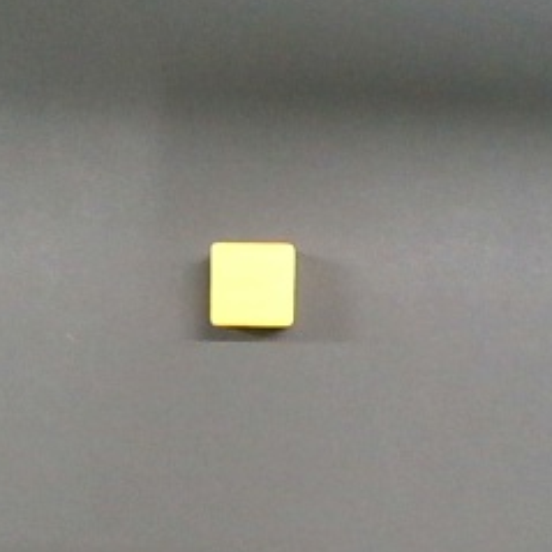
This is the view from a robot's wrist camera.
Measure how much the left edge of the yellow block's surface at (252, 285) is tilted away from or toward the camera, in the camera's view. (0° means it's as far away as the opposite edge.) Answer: toward by 2 deg
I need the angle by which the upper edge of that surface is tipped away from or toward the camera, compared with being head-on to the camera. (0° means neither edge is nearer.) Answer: away by 8 deg
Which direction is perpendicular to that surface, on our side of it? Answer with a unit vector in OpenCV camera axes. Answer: x=0.06, y=-0.15, z=-0.99
